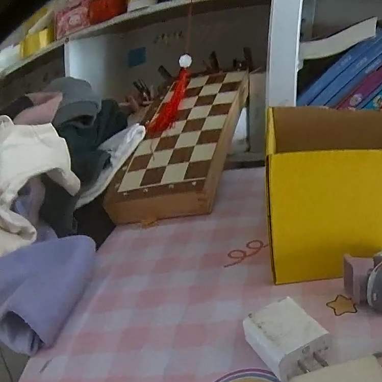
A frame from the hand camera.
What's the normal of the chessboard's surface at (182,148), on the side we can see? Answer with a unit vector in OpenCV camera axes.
(-0.30, -0.67, -0.68)
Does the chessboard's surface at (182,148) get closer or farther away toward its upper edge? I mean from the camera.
farther away
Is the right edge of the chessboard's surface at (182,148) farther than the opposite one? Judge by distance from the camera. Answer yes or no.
no
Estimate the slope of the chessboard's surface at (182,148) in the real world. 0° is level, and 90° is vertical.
25 deg
